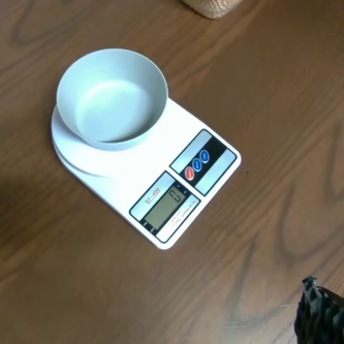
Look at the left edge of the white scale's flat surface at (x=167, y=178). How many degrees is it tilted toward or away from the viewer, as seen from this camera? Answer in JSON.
{"direction": "toward", "degrees": 10}
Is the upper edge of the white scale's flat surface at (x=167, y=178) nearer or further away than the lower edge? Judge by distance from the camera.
further away
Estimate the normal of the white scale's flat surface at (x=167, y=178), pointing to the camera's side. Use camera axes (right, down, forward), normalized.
(0.17, -0.29, -0.94)
